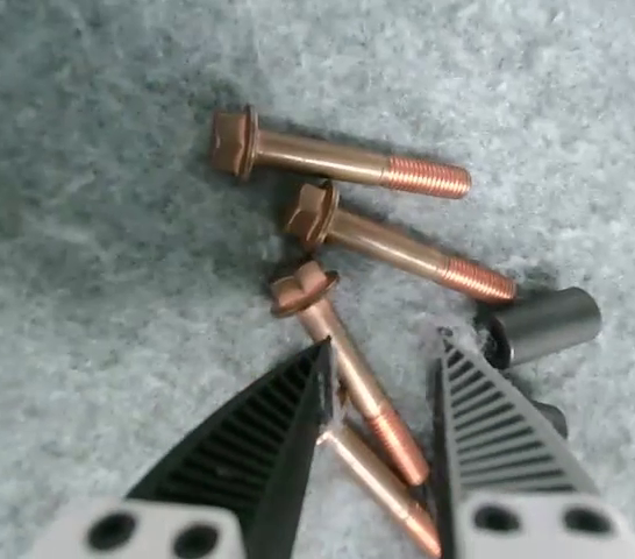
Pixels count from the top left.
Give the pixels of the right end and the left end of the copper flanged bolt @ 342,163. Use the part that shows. 470,185 and 210,139
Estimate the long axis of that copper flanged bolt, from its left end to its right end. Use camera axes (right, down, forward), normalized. [0.94, 0.07, 0.34]
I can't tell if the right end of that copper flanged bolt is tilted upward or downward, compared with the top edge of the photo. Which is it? Down
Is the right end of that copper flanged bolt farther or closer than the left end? Farther
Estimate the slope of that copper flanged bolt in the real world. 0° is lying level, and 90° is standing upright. 5 degrees
